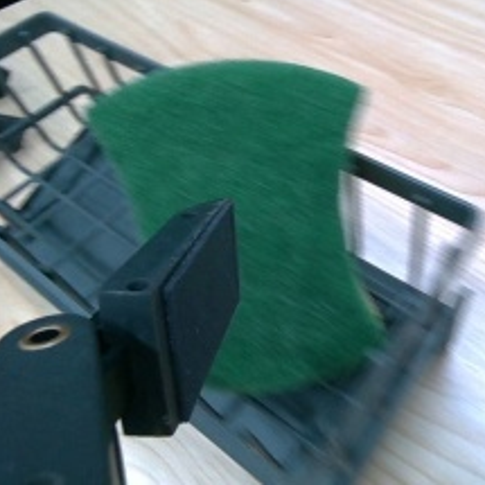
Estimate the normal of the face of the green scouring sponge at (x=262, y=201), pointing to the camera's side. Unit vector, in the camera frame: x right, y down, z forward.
[-0.30, 0.23, -0.93]
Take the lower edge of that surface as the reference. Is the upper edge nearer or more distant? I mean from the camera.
Nearer.
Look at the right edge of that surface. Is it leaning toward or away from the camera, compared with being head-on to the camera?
Toward.
